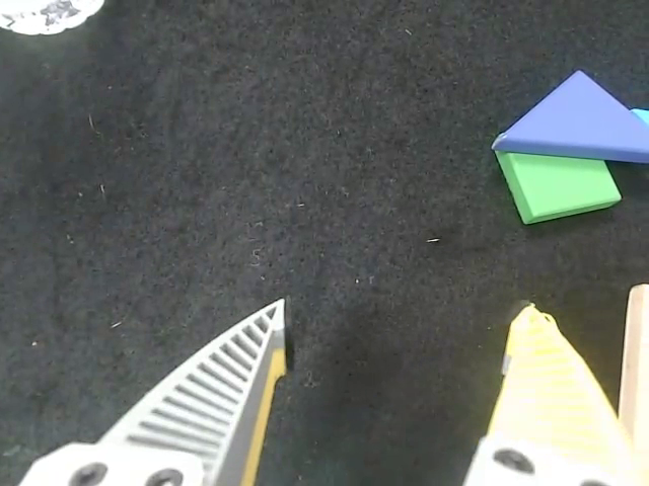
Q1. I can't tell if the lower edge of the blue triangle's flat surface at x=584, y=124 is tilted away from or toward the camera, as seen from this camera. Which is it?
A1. Toward

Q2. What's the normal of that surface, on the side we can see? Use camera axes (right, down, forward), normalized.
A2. [0.05, -0.27, -0.96]

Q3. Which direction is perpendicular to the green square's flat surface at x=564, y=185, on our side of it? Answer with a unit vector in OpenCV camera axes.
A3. [0.04, -0.26, -0.96]

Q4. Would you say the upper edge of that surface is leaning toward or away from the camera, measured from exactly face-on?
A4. Away

